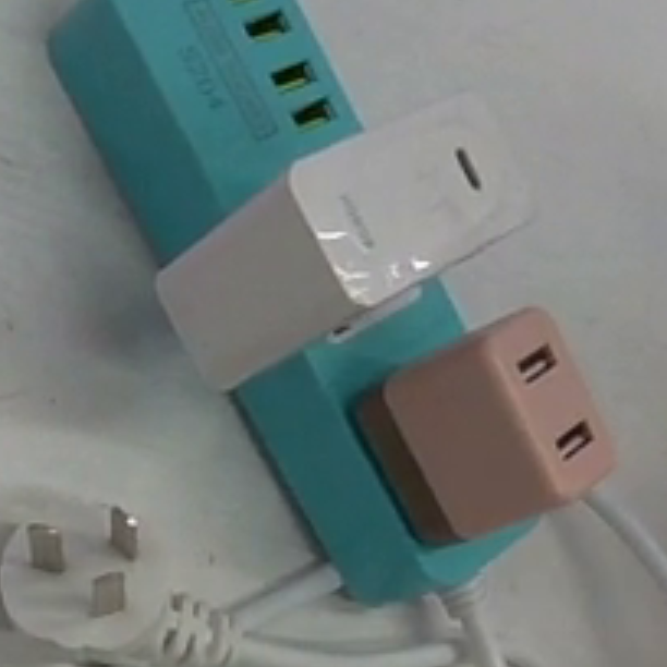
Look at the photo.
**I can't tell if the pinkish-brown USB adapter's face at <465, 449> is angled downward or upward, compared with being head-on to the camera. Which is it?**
down

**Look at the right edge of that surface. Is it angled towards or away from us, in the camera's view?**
towards

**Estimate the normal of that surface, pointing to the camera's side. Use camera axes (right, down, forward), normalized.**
x=-0.65, y=0.30, z=-0.70

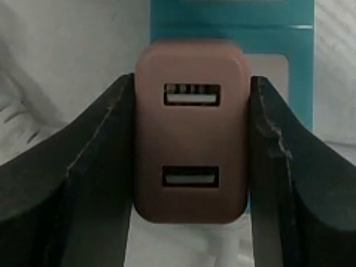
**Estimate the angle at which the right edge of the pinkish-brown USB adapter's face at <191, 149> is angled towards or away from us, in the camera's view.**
3 deg towards

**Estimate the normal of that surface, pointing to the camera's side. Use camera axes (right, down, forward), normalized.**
x=-0.07, y=0.25, z=-0.97

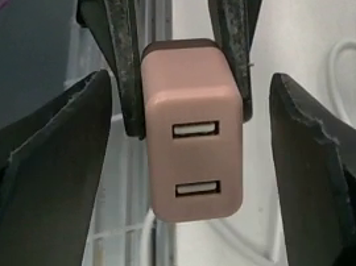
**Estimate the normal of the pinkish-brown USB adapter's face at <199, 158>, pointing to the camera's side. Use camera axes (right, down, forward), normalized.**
x=0.02, y=0.50, z=-0.87

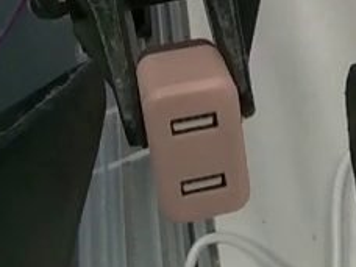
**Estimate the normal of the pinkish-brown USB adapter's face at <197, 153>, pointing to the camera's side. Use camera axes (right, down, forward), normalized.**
x=0.08, y=0.39, z=-0.92

